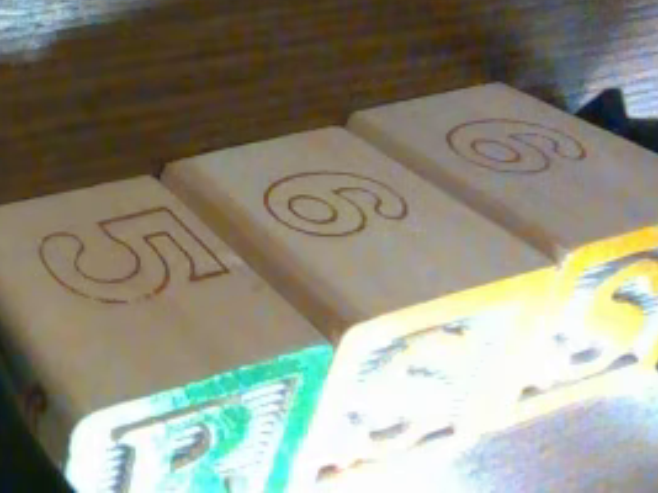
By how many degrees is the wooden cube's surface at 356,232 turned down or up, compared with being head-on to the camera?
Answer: up by 54 deg
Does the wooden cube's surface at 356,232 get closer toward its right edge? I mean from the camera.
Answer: no
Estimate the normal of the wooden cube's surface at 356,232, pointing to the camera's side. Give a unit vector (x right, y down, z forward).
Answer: [0.27, -0.77, -0.59]
